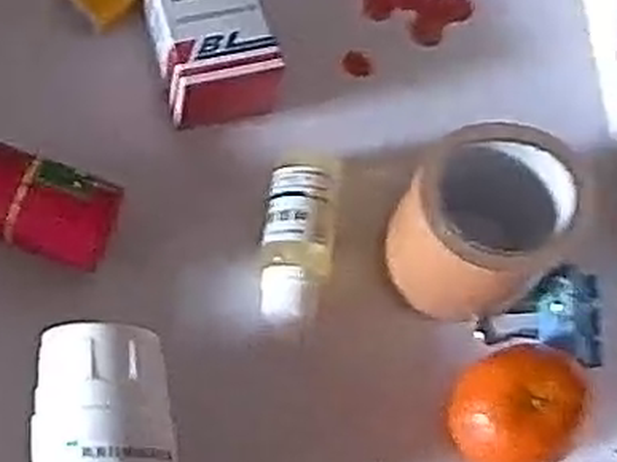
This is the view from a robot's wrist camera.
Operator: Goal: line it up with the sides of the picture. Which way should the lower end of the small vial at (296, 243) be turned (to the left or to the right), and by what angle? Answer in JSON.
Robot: {"turn": "right", "degrees": 7}
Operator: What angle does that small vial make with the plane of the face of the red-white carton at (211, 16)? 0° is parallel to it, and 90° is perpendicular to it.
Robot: 8 degrees
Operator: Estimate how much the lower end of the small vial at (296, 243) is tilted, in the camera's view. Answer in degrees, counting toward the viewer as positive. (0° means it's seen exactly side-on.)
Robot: 11
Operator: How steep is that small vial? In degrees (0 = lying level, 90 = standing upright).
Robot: 9 degrees
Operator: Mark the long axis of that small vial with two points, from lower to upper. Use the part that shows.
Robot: (286, 325) and (305, 161)
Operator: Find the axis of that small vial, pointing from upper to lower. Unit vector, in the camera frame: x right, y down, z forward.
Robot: (-0.09, 0.97, -0.21)
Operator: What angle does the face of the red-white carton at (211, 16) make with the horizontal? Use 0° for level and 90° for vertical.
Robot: 1 degree
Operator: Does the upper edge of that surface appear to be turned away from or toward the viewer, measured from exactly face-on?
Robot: Away
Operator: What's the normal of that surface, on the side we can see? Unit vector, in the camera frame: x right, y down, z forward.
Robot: (0.18, -0.33, -0.93)
